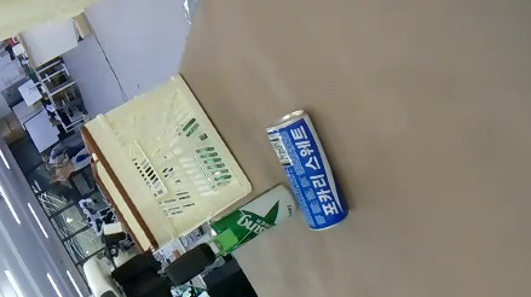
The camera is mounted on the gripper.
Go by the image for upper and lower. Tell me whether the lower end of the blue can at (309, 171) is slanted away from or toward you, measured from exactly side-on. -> away from me
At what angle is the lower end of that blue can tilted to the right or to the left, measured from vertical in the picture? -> 23° to the right
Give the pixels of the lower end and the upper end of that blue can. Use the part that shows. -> (331, 227) and (284, 116)
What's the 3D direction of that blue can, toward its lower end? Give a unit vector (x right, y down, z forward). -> x=0.41, y=0.90, z=0.17
